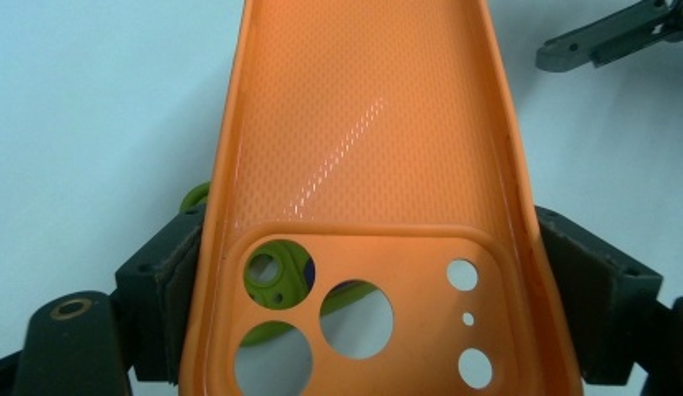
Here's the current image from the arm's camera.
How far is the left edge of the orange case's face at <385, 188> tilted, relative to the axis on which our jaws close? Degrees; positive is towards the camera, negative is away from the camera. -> 3
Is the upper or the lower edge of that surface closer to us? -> The lower edge
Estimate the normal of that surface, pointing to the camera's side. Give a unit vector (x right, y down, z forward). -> x=0.07, y=-0.42, z=-0.90
